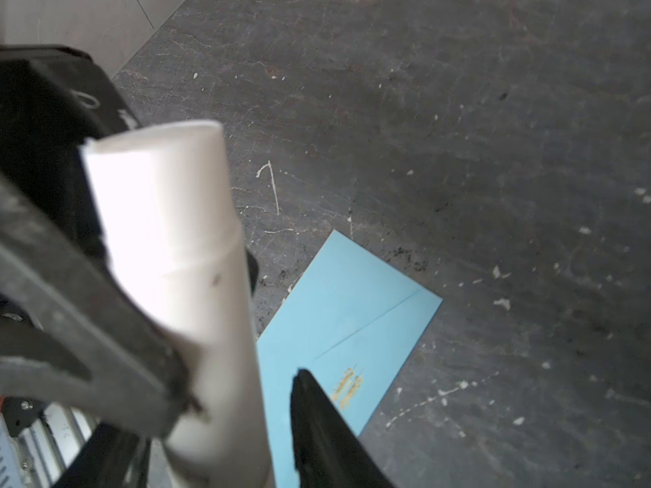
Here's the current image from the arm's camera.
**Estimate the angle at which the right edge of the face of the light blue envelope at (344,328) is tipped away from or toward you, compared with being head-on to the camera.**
1° toward me

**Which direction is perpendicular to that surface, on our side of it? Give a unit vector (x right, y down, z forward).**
(-0.06, -0.29, -0.96)

